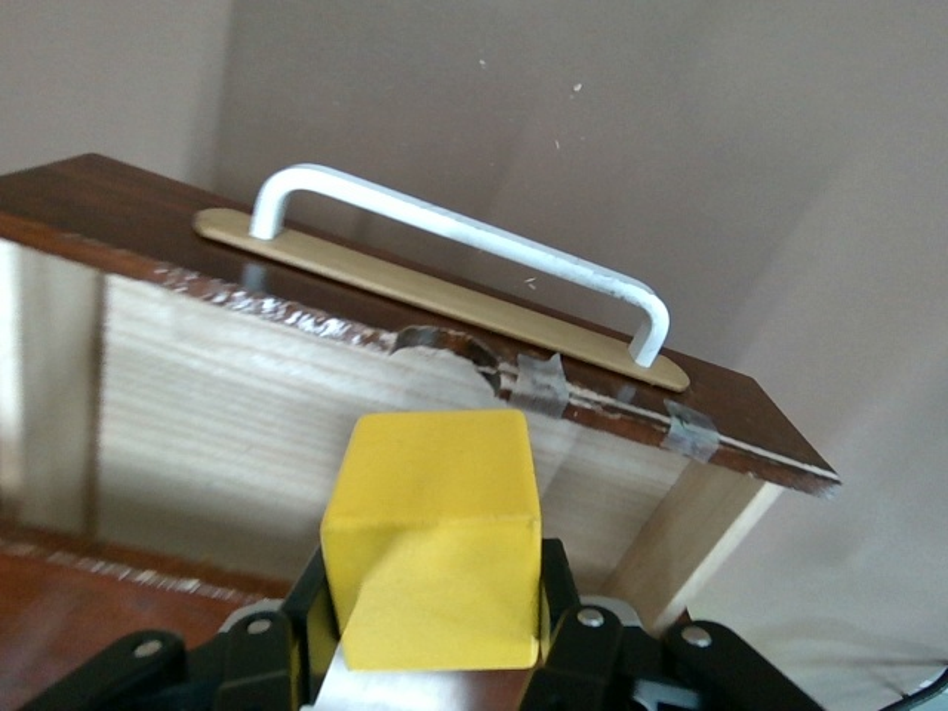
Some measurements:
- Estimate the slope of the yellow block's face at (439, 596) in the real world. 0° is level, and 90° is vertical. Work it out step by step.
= Normal (right, down, forward): [0.02, 0.36, -0.93]
Up: [0.00, 0.53, -0.85]
Result: 10 degrees
